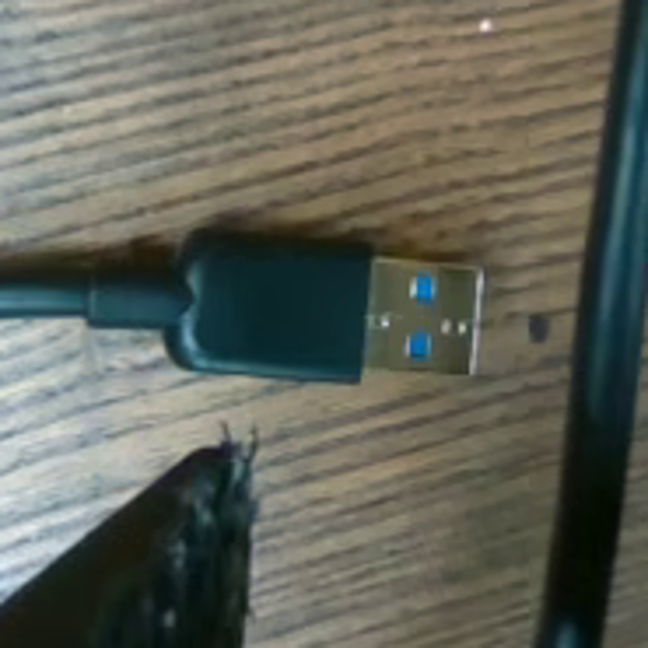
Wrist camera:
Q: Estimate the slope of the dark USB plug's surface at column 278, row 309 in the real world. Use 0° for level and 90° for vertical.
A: 3 deg
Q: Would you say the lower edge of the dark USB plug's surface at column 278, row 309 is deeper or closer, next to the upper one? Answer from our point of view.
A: Deeper
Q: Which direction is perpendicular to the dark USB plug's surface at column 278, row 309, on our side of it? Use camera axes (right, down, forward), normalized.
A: [0.05, 0.30, -0.95]
